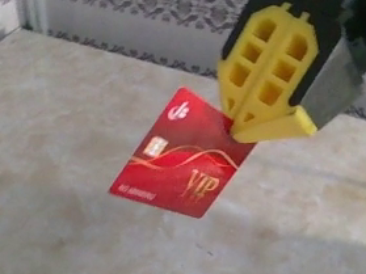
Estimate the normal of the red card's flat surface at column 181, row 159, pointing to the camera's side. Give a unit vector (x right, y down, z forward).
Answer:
[0.62, 0.52, -0.59]
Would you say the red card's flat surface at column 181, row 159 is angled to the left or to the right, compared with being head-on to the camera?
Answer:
right
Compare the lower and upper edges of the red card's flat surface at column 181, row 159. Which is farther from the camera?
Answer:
lower
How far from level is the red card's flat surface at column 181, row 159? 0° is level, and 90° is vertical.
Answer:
88 degrees
